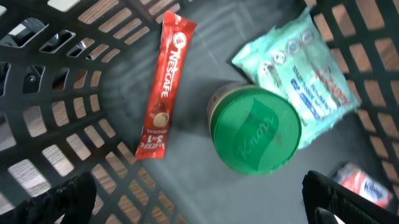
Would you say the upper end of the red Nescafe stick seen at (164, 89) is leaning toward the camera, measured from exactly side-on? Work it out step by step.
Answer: Ends: upper (181, 14); lower (148, 160)
Axis, lower to upper (right, down, forward): [0.26, -0.94, -0.22]
Result: yes
